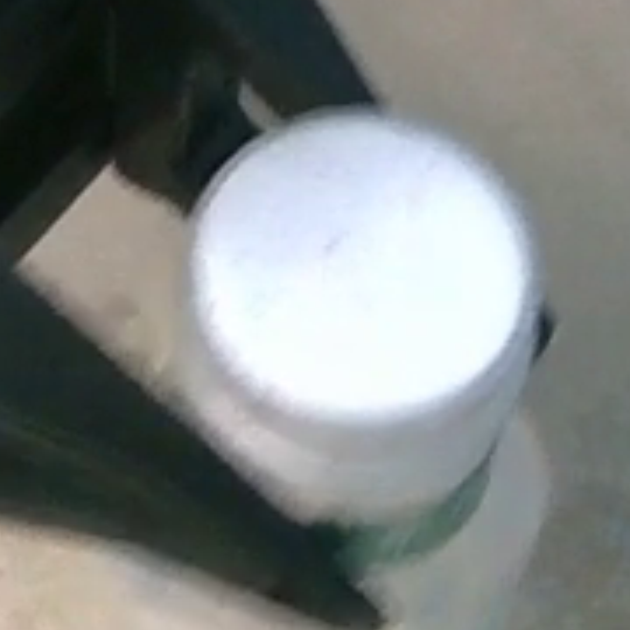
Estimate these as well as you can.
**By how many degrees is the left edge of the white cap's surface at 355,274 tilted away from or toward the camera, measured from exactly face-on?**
6° toward

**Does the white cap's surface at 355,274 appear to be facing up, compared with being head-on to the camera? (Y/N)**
Y

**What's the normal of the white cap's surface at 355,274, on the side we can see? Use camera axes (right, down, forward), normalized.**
[0.07, -0.43, -0.90]

